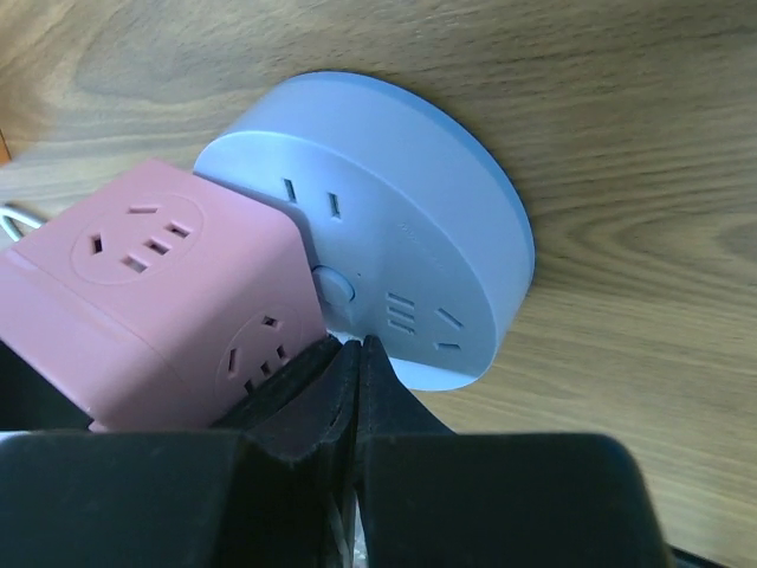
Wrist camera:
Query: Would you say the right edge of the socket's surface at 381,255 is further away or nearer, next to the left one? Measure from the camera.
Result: nearer
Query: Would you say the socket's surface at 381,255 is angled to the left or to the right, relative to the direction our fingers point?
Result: left
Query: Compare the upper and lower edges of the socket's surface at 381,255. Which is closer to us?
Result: the upper edge
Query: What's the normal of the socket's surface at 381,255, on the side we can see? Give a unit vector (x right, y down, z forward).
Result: x=-0.49, y=0.65, z=-0.58
